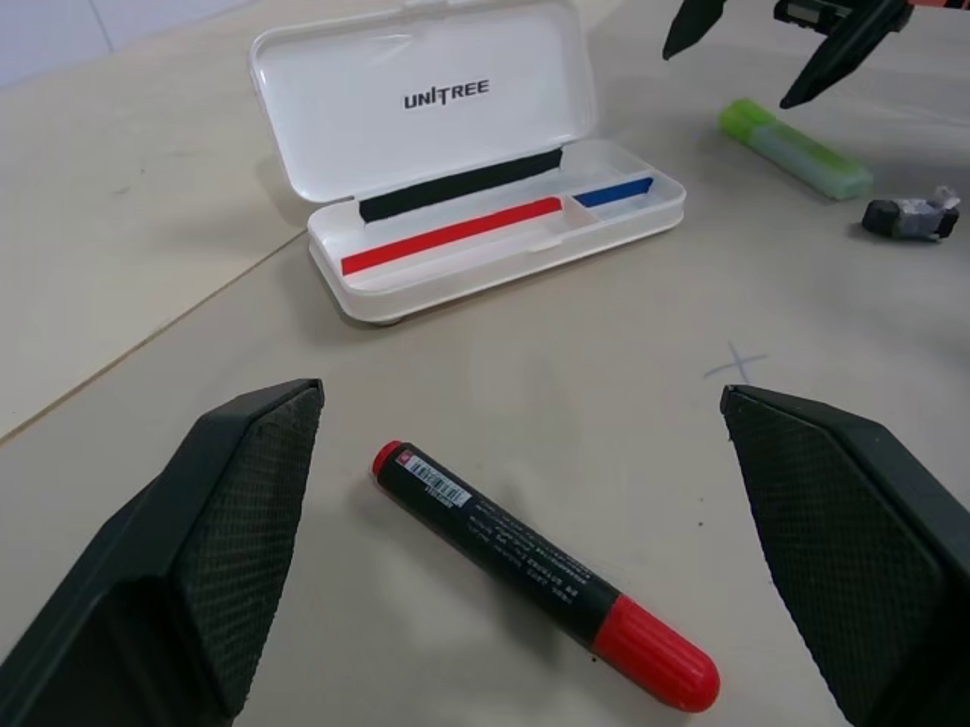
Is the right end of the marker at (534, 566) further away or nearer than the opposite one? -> nearer
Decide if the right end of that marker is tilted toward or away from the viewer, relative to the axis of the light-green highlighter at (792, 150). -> away
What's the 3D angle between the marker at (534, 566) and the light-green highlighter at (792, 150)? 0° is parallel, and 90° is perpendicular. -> 27°
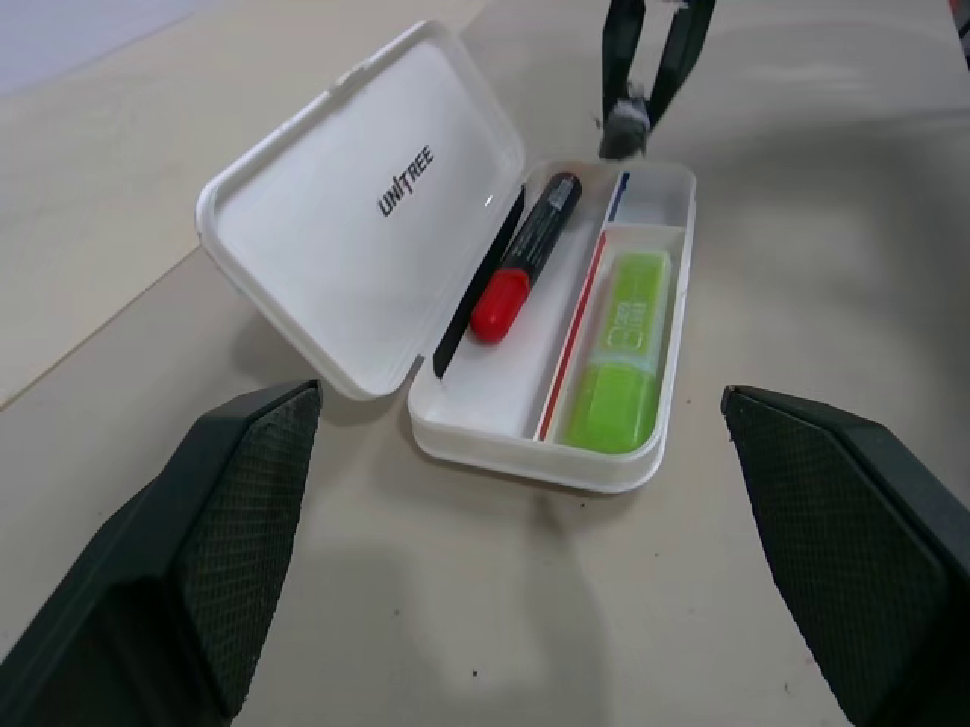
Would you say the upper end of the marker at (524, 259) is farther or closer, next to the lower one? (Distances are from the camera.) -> farther
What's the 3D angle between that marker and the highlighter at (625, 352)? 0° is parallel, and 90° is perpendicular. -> 4°
